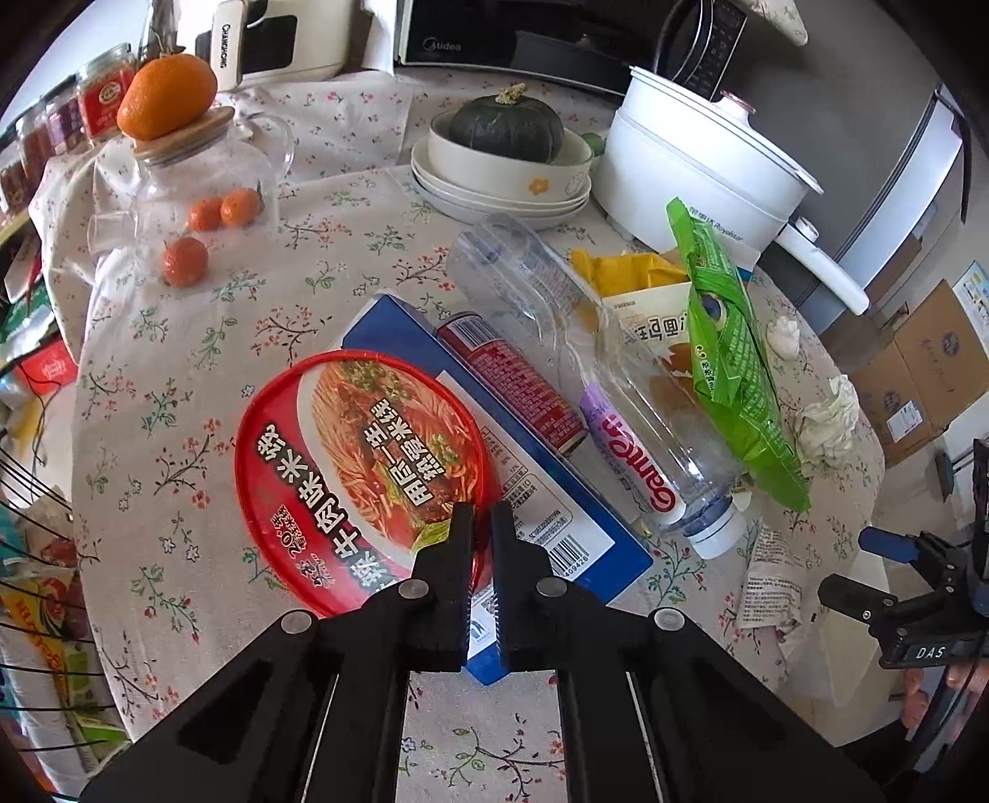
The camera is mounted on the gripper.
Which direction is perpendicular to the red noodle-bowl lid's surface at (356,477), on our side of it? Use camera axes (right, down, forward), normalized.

x=-0.12, y=-0.14, z=-0.98

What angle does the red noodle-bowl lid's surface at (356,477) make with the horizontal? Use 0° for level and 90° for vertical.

30 degrees.

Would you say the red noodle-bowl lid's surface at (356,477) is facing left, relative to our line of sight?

Yes.

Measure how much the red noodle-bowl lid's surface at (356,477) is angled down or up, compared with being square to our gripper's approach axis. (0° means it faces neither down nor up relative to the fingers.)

Up by 21 degrees.

